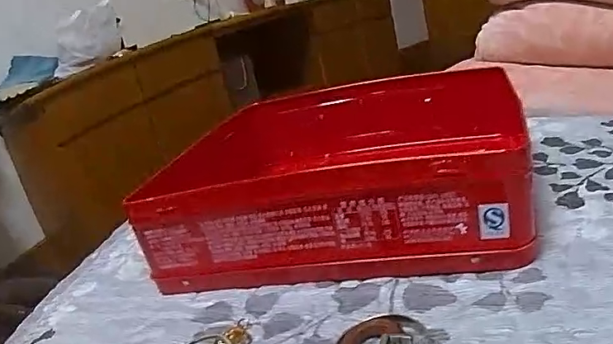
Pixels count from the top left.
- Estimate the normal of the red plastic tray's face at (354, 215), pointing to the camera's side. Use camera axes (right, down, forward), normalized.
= x=-0.28, y=0.37, z=-0.89
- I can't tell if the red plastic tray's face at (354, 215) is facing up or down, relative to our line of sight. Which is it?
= Down.
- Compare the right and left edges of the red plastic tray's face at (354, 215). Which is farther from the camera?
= Left.
